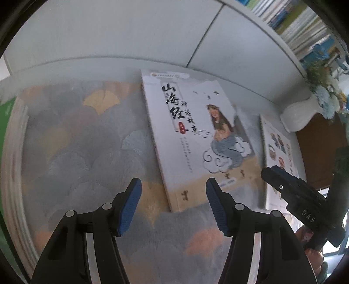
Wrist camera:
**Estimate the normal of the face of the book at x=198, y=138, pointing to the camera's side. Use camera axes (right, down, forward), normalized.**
x=0.33, y=-0.42, z=-0.85

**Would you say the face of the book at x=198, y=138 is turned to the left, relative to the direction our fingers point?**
no

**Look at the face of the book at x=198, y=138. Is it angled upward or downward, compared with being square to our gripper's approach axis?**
upward

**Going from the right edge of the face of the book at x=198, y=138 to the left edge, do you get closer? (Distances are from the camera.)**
yes

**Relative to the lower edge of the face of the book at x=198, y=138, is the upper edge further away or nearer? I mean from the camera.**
further away

